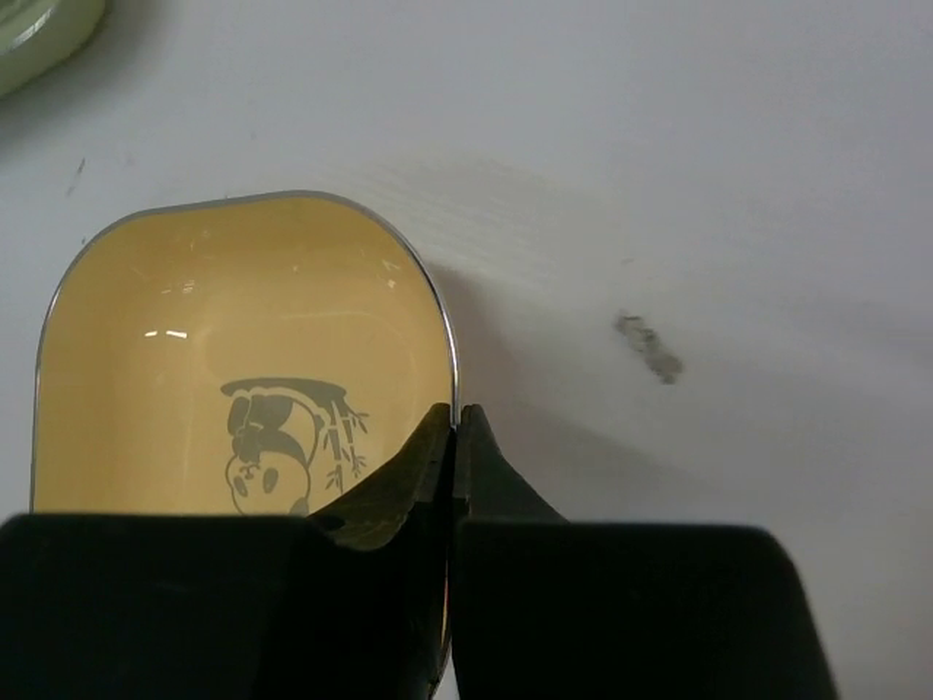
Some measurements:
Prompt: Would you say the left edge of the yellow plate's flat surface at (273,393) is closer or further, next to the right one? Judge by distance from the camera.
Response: Further.

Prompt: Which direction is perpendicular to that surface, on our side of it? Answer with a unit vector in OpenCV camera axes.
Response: [-0.22, -0.04, -0.98]

